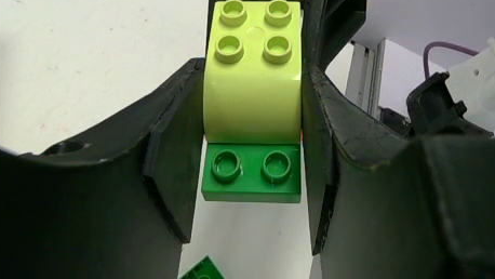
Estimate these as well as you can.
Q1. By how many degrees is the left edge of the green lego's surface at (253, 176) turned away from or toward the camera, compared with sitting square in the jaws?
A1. Away by 1°

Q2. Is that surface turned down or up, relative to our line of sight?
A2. Up

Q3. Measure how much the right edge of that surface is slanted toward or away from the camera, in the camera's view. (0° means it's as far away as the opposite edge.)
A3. Toward by 3°

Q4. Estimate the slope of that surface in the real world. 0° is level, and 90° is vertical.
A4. 27°

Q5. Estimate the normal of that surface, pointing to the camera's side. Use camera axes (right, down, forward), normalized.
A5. (-0.07, -0.39, -0.92)

